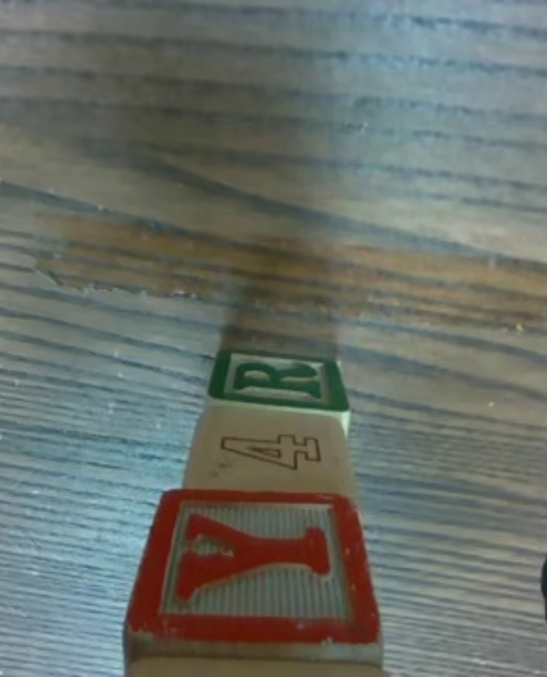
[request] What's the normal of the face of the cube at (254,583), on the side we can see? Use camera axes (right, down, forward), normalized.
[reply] (0.09, -0.93, -0.36)
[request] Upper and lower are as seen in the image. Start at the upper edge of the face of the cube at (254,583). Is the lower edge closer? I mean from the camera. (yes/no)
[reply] yes
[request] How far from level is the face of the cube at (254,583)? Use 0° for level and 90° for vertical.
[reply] 88°
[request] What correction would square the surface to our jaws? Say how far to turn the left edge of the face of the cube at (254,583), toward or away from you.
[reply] turn it 5° away from me
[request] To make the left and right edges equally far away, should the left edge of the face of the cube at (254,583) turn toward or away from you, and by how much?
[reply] turn it 7° away from me
